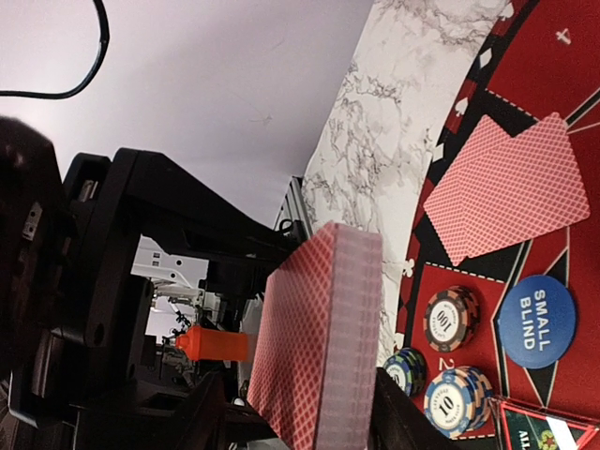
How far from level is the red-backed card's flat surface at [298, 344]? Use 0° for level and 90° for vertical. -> 3 degrees
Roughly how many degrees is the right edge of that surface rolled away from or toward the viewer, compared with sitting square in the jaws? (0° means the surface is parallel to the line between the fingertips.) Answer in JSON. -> {"direction": "toward", "degrees": 69}
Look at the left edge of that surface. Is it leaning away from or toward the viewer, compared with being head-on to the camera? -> Away
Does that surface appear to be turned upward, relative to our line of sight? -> Yep
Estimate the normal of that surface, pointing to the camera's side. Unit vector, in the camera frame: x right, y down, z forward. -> x=-0.93, y=-0.23, z=-0.28
